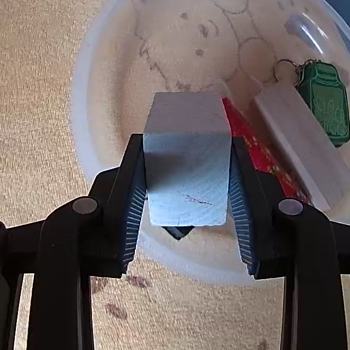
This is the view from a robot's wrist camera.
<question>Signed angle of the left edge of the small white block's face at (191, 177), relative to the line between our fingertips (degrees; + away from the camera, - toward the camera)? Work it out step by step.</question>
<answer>Normal (right, down, forward): x=-0.07, y=0.61, z=-0.79
Line between the fingertips: x=1.00, y=0.01, z=-0.02
Result: 3</answer>
